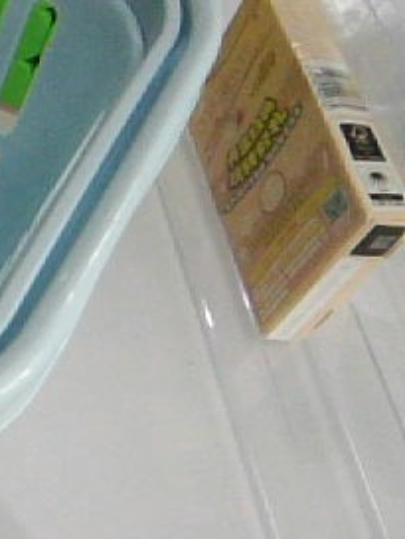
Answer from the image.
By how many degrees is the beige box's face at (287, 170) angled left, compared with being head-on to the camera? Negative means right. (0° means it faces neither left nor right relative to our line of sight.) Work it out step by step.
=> Normal (right, down, forward): x=-0.87, y=-0.06, z=-0.50
Result: 57
